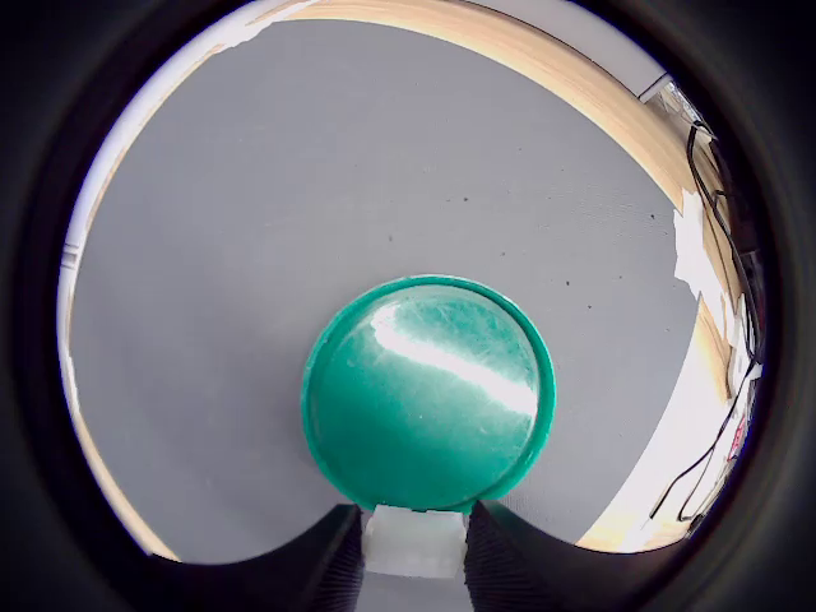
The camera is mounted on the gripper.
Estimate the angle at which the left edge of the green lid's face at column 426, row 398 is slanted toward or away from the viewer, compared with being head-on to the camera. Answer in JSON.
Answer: {"direction": "toward", "degrees": 4}
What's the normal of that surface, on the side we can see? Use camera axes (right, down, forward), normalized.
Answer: [0.01, -0.09, -1.00]
